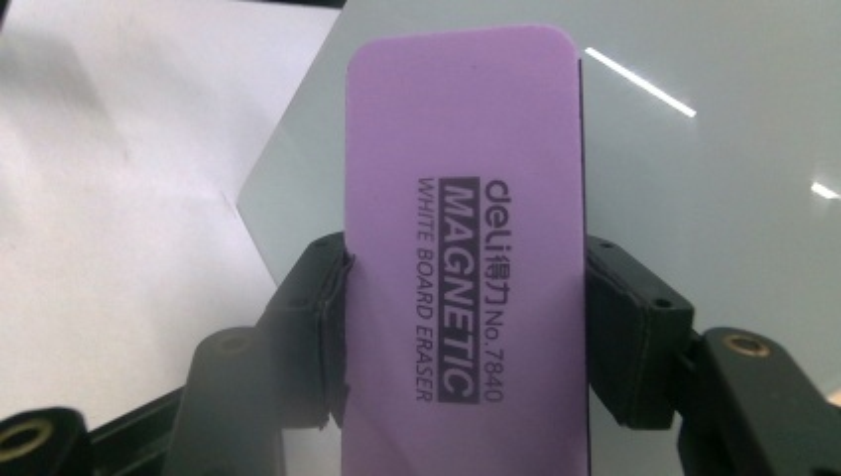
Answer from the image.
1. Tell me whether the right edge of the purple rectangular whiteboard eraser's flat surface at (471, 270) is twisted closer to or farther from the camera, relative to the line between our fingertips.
closer to the camera
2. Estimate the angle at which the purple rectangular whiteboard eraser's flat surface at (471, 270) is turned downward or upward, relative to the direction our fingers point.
upward by 20°
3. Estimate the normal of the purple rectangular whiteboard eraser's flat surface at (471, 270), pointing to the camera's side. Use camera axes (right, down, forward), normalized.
(-0.18, -0.04, -0.98)
